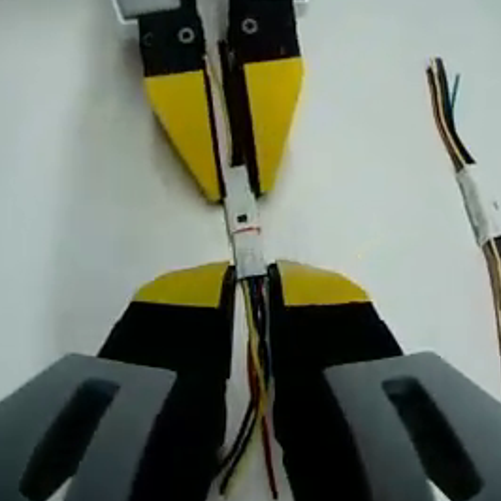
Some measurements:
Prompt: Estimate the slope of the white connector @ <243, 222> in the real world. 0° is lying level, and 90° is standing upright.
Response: 4 deg

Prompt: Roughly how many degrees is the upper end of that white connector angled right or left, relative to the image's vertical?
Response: left by 9 deg

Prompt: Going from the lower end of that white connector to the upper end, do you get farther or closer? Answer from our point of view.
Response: farther

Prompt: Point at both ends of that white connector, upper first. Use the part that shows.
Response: <233, 166> and <252, 277>

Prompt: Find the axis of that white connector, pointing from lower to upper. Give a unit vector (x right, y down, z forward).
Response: (-0.16, -0.96, 0.22)

